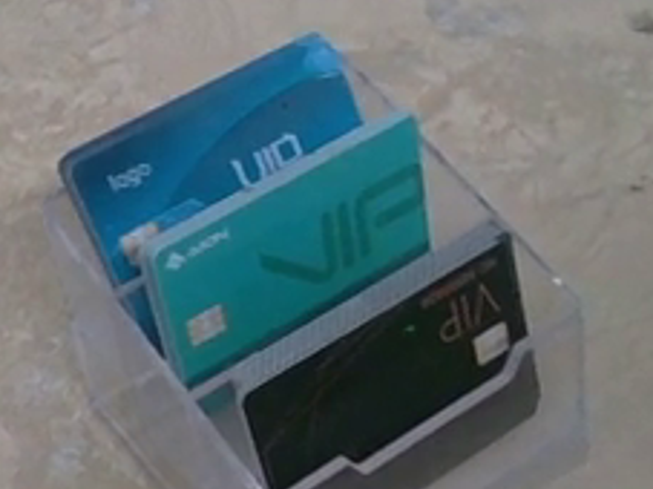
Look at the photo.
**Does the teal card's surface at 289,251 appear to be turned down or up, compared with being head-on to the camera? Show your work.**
Normal (right, down, forward): x=0.62, y=0.24, z=-0.74
Result: down

